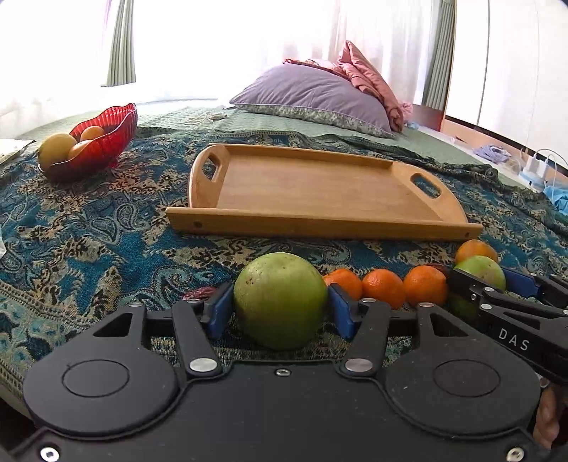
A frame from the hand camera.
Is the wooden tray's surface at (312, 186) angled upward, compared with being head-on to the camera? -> Yes
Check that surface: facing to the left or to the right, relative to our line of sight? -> To the right
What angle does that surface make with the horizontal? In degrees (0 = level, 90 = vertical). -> 1°
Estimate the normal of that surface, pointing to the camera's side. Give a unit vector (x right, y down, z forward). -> x=0.10, y=-0.83, z=-0.54
